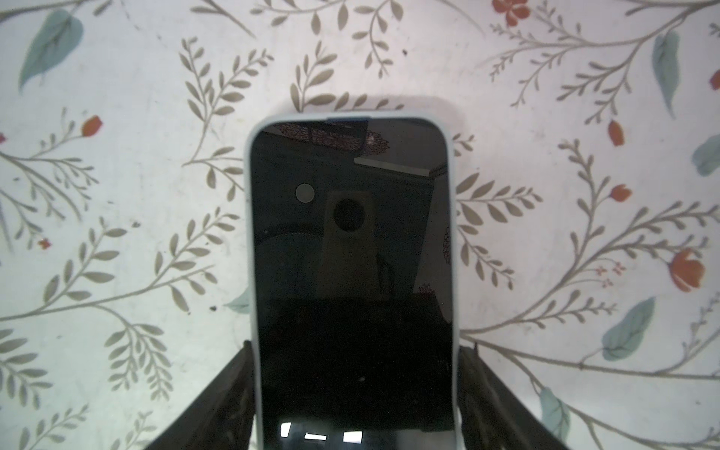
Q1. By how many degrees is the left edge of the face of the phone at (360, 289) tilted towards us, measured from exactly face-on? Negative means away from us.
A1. 2

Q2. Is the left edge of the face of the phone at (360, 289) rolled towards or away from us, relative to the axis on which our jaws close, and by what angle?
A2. 2 degrees towards

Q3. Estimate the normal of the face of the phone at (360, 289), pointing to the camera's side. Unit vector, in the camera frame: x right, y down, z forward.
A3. x=0.03, y=0.05, z=-1.00

